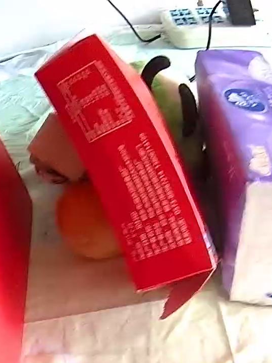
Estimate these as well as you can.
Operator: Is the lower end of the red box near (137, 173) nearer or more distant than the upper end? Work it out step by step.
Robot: Ends: lower (185, 310); upper (68, 45)
Axis, upper to lower (right, down, forward): [0.37, 0.92, -0.13]
Result: nearer
